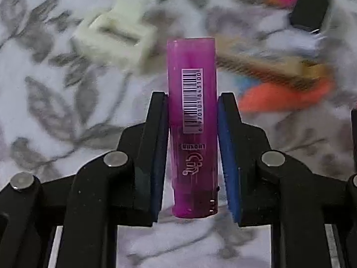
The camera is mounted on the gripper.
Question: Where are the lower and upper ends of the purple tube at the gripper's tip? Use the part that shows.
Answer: x=195, y=218 and x=191, y=38

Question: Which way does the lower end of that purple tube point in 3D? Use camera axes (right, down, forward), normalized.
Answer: [0.03, 0.97, 0.25]

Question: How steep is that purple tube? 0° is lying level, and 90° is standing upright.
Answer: 23 degrees

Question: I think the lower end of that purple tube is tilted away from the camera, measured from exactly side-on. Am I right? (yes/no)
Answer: yes

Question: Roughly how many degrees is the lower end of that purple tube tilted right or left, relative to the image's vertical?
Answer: 1 degree right

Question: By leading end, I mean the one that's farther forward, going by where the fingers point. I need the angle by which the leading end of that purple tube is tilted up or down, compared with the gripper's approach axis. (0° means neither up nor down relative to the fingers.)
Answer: 68 degrees up

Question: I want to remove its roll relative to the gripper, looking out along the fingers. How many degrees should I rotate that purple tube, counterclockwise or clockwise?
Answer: turn it 2 degrees clockwise

